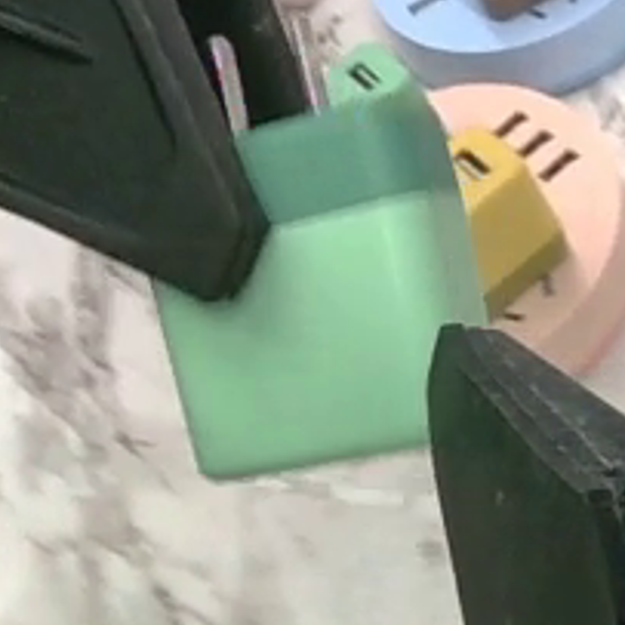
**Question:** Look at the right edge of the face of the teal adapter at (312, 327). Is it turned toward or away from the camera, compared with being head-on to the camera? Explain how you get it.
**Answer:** Normal (right, down, forward): (-0.31, 0.09, -0.95)
Result: Toward

